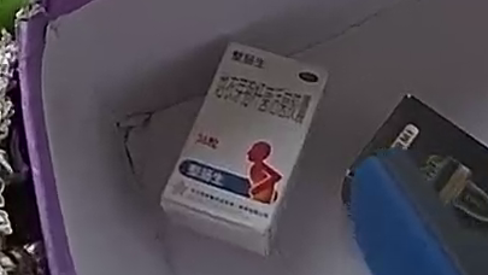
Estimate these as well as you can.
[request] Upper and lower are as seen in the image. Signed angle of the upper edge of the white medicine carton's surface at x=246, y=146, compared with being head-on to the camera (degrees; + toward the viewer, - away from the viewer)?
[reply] -20
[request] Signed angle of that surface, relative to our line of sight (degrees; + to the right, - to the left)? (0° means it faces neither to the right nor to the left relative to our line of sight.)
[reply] -2
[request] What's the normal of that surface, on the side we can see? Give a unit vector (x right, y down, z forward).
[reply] (-0.03, -0.35, -0.94)
